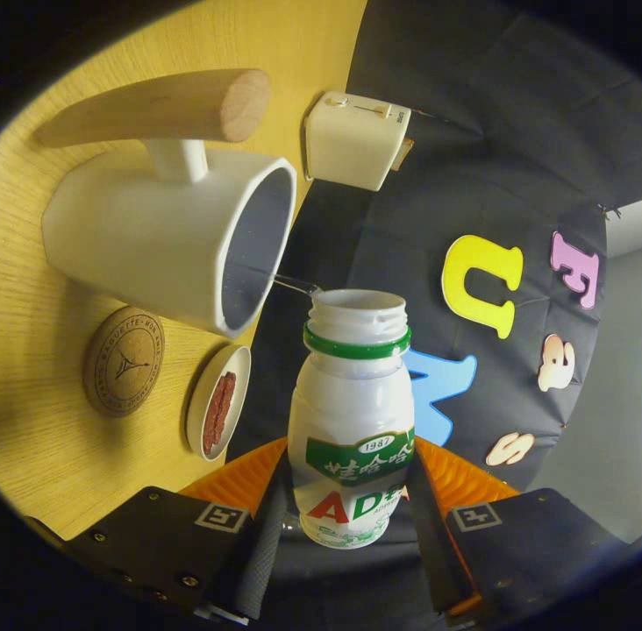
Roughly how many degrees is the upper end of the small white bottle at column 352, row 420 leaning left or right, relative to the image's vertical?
4 degrees right.
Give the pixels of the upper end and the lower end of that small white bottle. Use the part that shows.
column 362, row 289 and column 342, row 548
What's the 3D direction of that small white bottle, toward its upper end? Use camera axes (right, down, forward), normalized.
x=0.05, y=-1.00, z=-0.06
